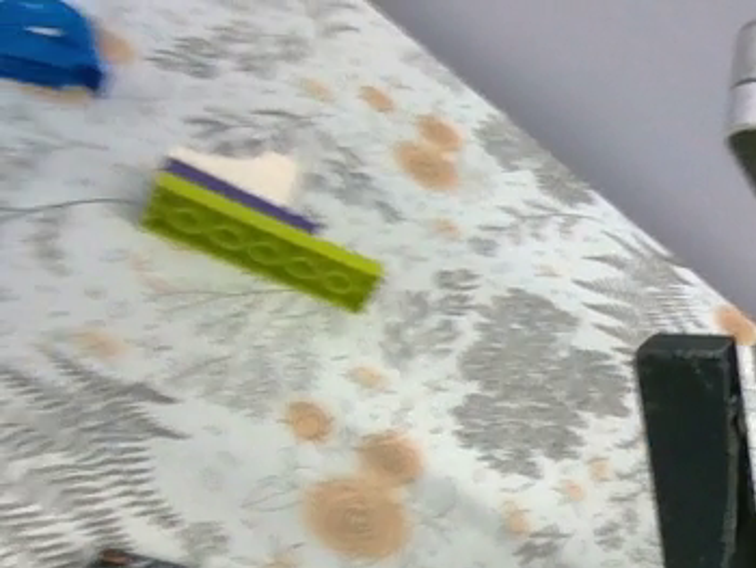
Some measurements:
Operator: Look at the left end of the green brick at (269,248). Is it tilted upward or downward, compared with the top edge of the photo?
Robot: Up.
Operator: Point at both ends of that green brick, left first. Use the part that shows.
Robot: (147,198) and (375,291)
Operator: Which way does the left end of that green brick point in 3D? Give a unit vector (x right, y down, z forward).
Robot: [-0.92, -0.38, -0.13]
